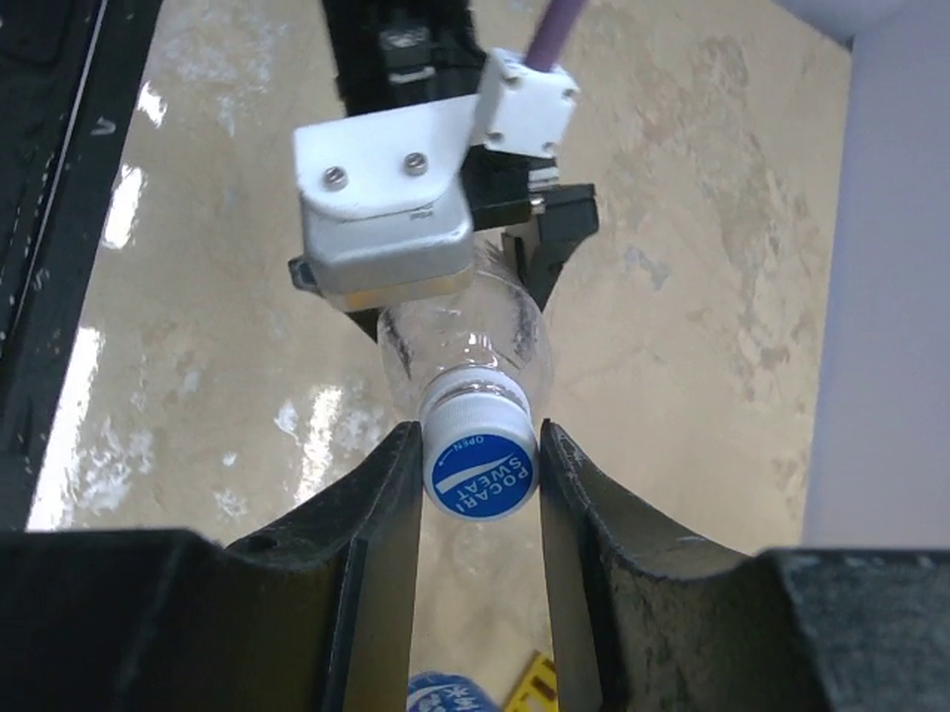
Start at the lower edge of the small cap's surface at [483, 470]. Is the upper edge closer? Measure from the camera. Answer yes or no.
yes

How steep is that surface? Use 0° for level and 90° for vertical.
31°

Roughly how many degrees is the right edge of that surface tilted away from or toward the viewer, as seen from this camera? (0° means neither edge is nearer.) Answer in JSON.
{"direction": "away", "degrees": 4}

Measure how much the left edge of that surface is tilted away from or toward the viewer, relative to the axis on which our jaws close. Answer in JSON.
{"direction": "toward", "degrees": 3}

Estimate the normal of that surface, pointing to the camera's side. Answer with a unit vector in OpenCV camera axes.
(0.04, 0.36, -0.93)

